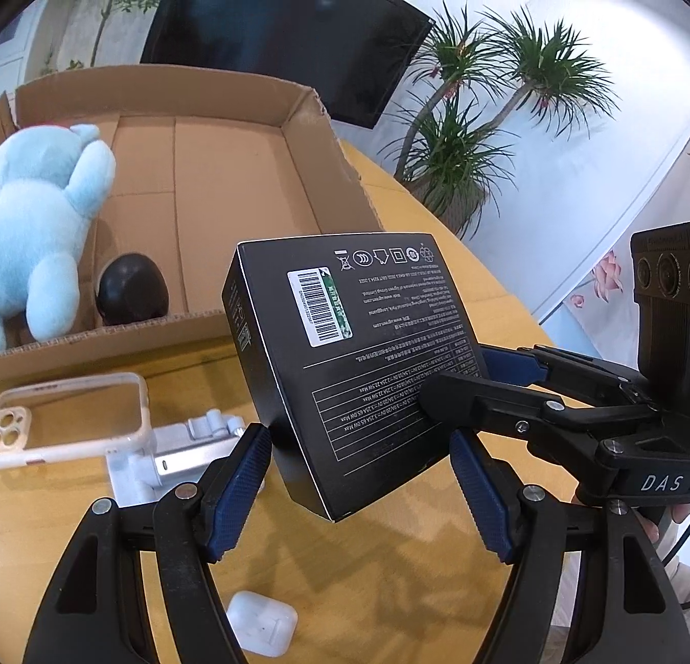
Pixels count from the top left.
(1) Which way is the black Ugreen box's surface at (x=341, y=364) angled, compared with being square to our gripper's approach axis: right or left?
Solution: Right.
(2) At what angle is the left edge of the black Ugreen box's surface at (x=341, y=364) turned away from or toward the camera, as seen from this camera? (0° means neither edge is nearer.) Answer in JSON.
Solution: {"direction": "toward", "degrees": 25}
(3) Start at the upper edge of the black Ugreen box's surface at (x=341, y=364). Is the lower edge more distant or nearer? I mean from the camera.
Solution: Nearer.
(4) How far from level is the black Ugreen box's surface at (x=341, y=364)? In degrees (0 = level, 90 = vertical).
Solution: 22 deg.
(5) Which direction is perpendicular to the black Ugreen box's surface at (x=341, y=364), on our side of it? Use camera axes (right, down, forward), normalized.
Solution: x=0.43, y=-0.28, z=-0.86
